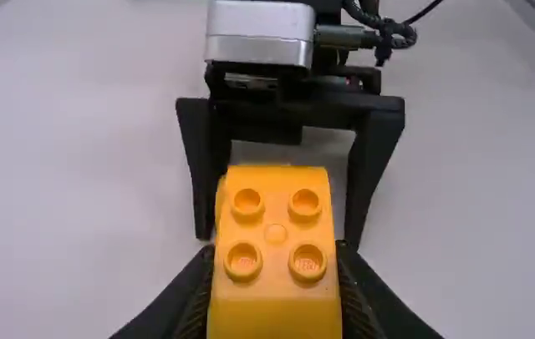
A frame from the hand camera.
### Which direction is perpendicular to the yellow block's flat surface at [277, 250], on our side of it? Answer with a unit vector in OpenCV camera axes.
(-0.02, -0.55, -0.83)

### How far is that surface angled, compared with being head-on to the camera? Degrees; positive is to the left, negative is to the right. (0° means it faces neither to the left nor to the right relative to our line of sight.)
0

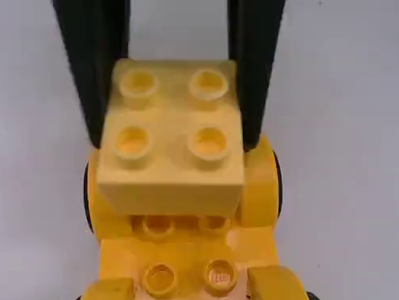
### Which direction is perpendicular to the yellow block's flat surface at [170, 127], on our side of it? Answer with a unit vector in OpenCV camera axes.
(0.03, -0.50, -0.86)

